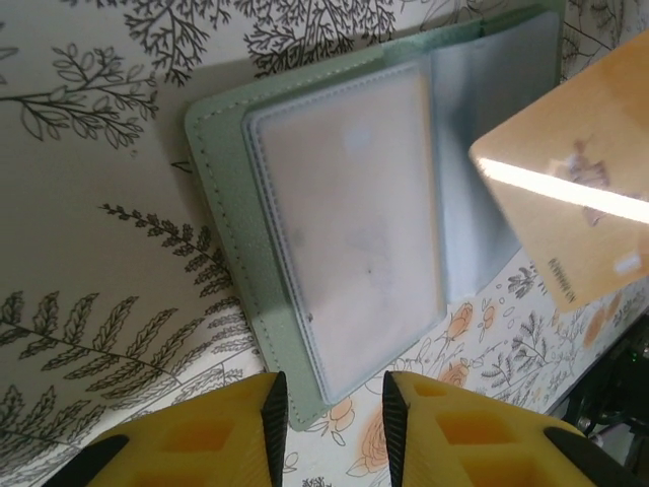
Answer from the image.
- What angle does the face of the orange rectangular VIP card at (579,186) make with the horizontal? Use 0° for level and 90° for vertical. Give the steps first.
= Normal (right, down, forward): (-0.01, 0.56, -0.83)
Up: (0.60, 0.29, -0.74)
Result: 39°
